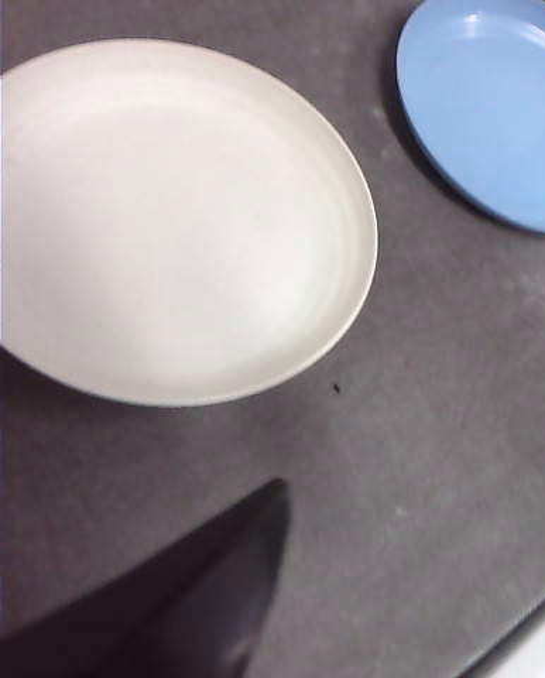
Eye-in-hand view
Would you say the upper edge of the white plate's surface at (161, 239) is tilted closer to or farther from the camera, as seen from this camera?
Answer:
farther
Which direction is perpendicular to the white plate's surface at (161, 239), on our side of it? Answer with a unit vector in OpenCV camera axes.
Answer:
x=0.11, y=-0.35, z=-0.93
